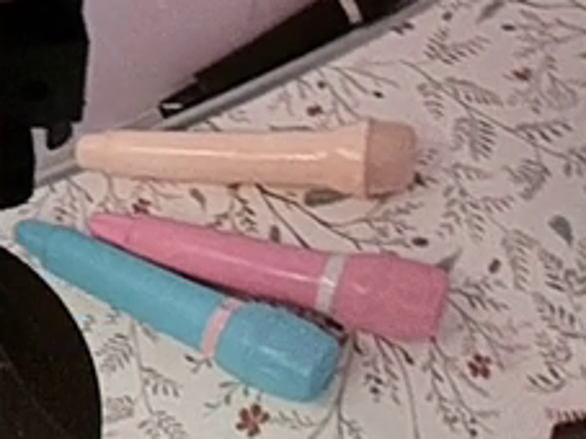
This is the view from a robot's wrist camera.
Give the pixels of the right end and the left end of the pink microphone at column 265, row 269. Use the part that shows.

column 444, row 309 and column 90, row 220

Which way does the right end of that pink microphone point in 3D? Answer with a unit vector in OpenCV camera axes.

[0.91, 0.22, -0.34]

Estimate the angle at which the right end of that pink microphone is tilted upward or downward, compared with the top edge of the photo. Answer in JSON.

{"direction": "down", "degrees": 14}

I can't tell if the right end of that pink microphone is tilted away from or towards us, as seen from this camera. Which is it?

towards

